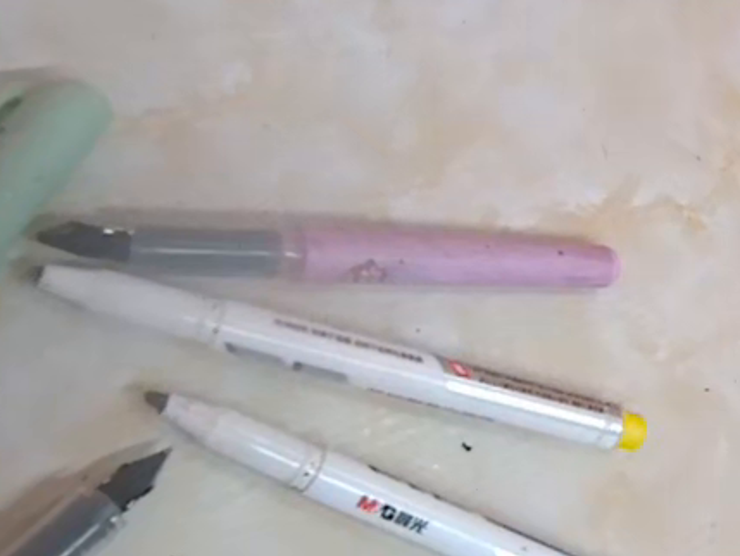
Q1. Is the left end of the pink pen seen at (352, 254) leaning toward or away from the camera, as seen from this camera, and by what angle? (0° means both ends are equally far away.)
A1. toward by 25°

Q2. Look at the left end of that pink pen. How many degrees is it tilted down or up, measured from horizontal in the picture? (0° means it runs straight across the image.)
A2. up by 3°

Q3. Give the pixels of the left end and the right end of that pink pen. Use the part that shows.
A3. (35, 240) and (616, 266)

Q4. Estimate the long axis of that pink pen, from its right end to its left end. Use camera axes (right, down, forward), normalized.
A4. [-0.91, -0.02, -0.42]

